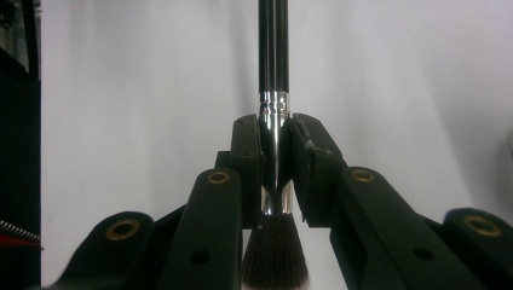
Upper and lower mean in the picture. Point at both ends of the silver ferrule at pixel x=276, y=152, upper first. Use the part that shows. x=273, y=91 and x=279, y=214
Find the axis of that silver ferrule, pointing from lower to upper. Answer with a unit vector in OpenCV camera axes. x=-0.05, y=-1.00, z=-0.05
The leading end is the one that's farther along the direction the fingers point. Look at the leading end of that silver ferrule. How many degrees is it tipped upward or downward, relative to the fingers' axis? 75° upward
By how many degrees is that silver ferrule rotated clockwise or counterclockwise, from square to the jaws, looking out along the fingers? 4° counterclockwise
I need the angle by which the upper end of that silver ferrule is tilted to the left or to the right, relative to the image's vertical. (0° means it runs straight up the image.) 3° to the left
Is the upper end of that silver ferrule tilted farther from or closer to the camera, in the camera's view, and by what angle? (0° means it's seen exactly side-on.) 5° closer to the camera
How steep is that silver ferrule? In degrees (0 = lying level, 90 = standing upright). 18°
